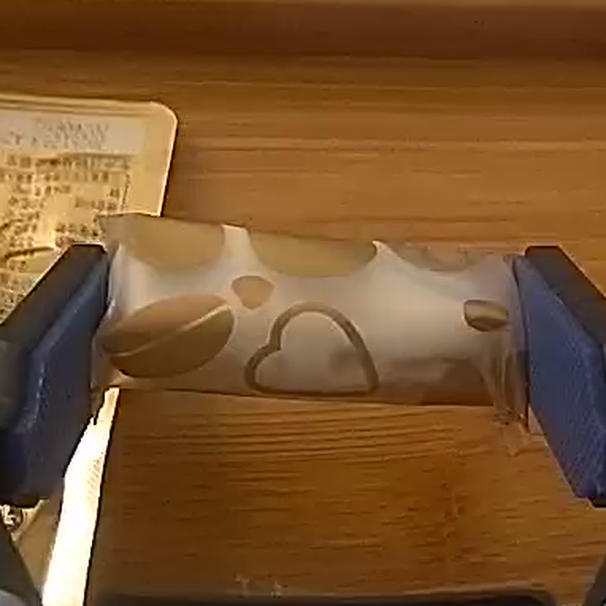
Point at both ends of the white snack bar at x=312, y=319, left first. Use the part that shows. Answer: x=93, y=288 and x=531, y=343
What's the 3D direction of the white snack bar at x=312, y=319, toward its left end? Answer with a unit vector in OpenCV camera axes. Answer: [-0.99, -0.13, -0.02]
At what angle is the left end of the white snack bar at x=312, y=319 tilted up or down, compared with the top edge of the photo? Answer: up by 7 degrees
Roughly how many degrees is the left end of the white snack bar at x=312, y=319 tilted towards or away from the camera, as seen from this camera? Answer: towards by 2 degrees
